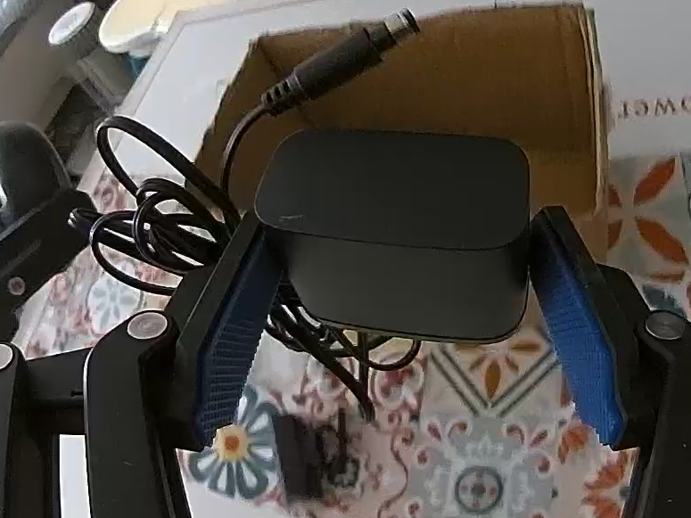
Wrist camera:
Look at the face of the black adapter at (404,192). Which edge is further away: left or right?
The left edge.
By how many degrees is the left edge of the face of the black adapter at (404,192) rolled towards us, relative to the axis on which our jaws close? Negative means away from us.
-8
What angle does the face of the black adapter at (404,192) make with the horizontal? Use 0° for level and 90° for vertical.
11 deg.
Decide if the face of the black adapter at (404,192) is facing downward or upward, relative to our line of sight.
Upward.
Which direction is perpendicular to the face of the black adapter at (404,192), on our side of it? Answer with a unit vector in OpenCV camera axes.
(-0.22, -0.37, -0.90)
